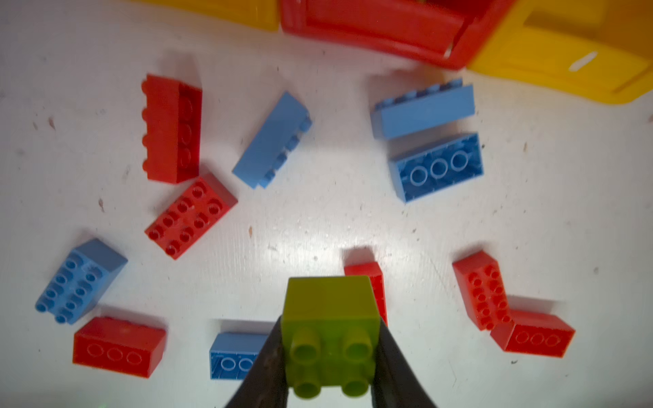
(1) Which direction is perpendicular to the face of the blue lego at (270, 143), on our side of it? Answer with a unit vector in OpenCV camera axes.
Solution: x=0.02, y=0.28, z=-0.96
